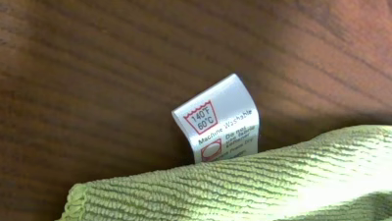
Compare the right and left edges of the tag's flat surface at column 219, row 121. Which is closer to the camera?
the left edge

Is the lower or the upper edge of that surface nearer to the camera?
the upper edge

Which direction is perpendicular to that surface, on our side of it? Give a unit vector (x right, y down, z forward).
(0.57, 0.21, -0.80)

